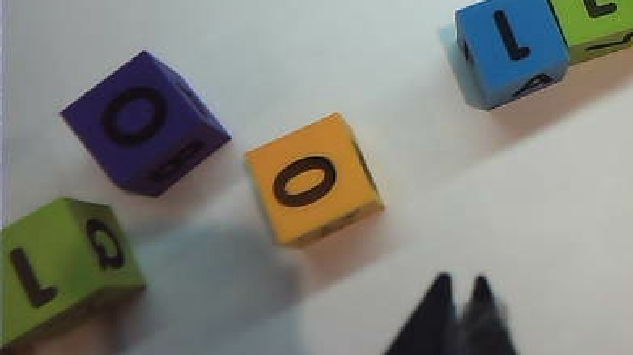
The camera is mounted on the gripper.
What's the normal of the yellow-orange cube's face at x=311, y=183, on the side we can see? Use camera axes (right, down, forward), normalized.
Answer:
[-0.21, -0.12, -0.97]
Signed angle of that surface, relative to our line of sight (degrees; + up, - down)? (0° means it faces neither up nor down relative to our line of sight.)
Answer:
6
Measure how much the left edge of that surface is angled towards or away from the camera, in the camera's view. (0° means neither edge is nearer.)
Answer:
Away from the camera by 12°.
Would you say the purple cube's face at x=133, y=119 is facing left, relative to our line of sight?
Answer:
Yes.
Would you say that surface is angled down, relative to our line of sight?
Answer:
No.
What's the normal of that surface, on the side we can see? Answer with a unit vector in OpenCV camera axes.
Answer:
[-0.18, -0.10, -0.98]
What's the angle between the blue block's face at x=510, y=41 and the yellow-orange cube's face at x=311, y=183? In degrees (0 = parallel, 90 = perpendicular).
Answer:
0°.
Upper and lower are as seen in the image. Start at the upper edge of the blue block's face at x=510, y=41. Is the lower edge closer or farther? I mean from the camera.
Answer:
Closer.
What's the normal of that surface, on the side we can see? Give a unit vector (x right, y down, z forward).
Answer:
[-0.20, -0.11, -0.97]
